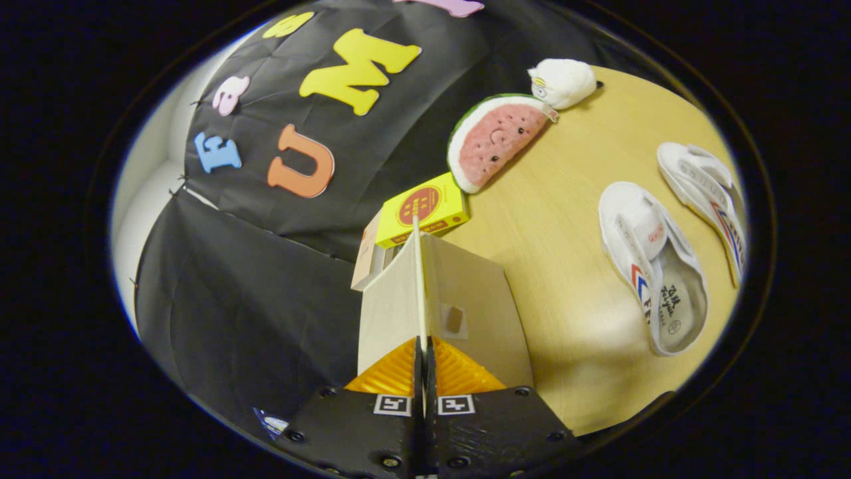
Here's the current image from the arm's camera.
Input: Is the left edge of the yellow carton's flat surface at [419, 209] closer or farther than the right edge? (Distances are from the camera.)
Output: farther
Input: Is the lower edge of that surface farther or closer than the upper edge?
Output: closer
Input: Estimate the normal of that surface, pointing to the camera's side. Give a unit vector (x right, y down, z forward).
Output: x=-0.52, y=-0.45, z=-0.72
